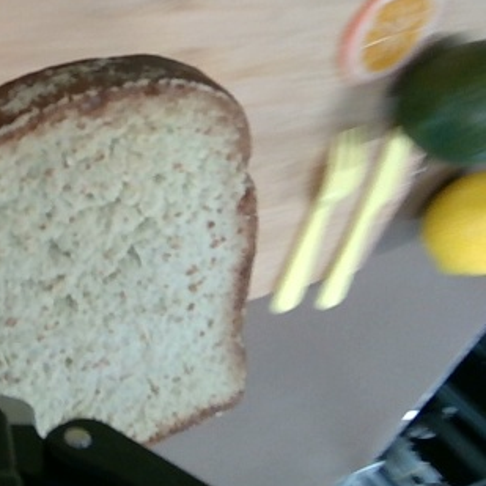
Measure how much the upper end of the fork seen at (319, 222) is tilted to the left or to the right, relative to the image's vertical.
23 degrees to the right
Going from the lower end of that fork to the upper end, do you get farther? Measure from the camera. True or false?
False
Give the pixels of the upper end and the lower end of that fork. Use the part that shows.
(359, 127) and (279, 314)
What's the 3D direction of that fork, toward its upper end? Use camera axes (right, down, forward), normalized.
(0.23, -0.68, -0.70)
